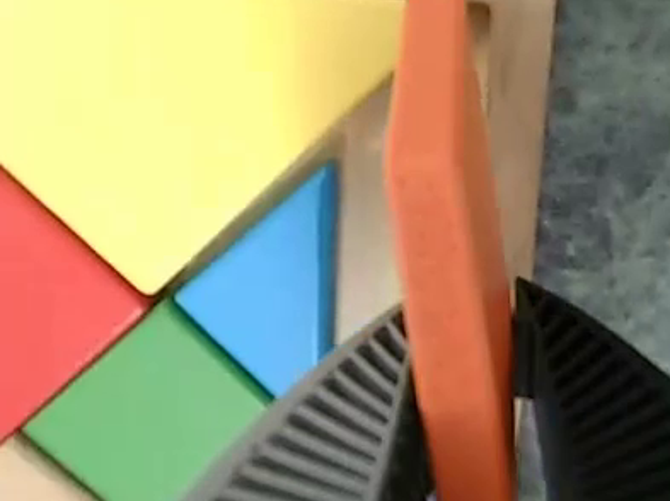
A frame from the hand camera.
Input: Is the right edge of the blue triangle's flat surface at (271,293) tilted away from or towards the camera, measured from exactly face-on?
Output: towards the camera
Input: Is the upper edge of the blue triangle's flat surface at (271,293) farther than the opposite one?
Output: nope
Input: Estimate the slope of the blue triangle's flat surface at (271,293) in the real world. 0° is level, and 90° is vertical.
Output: 2°
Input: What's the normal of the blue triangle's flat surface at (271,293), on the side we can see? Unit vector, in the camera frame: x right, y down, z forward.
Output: x=-0.18, y=0.31, z=-0.93
